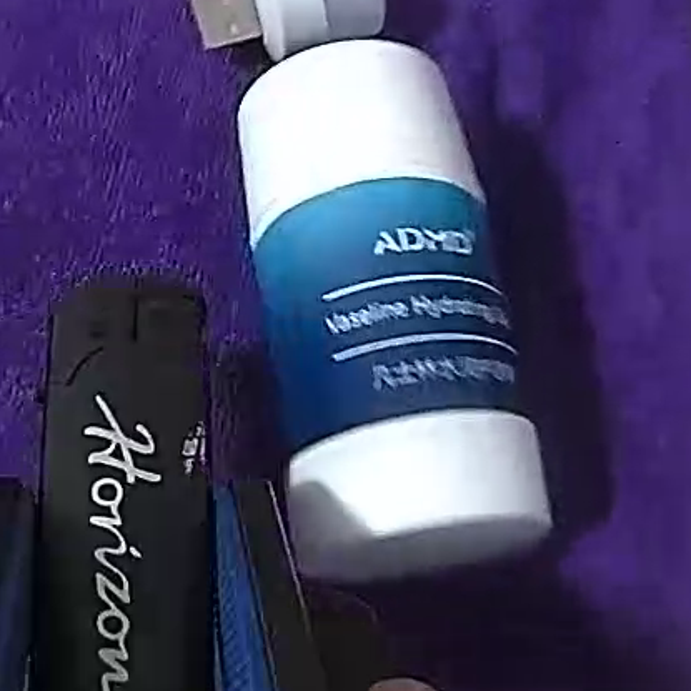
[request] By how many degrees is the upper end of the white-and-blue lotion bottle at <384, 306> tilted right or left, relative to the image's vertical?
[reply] left by 10°
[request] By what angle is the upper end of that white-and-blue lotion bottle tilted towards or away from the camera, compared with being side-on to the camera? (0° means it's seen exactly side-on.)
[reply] away from the camera by 26°
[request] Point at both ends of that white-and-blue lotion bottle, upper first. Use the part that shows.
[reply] <332, 39> and <424, 574>
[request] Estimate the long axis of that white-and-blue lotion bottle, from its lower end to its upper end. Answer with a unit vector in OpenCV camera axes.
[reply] [-0.14, -0.92, 0.37]
